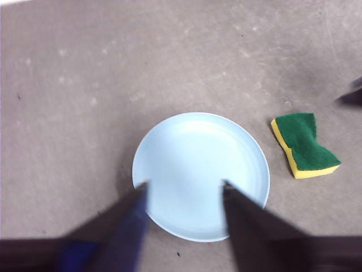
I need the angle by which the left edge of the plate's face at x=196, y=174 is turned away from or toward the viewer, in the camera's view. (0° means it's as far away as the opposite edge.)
5° toward.
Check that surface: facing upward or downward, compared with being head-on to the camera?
Up.
